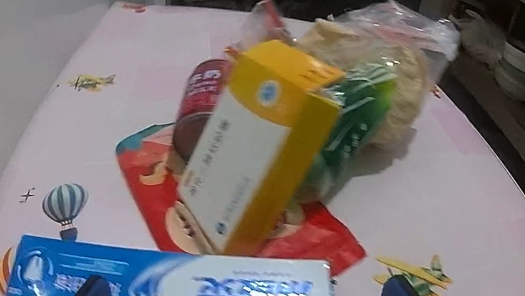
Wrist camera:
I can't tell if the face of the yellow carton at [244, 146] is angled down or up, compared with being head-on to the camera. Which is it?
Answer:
Up
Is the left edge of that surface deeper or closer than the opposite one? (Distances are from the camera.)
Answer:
Deeper
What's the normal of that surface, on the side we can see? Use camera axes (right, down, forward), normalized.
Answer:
(-0.67, -0.14, -0.73)
